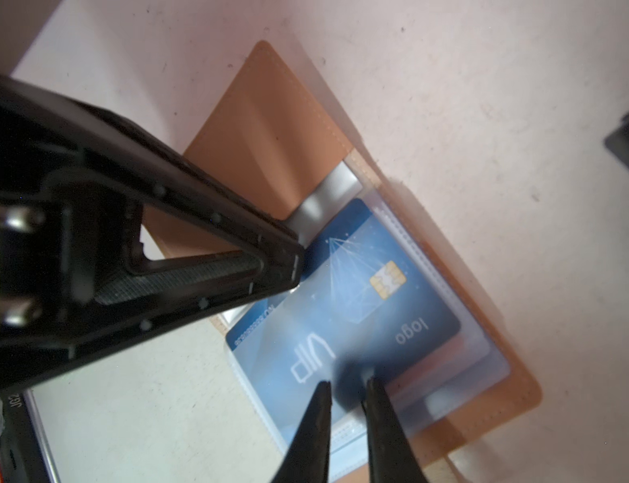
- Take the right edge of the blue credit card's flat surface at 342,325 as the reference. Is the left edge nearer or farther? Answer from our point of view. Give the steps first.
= Normal (right, down, forward): x=-0.48, y=0.06, z=-0.87
Result: Farther.
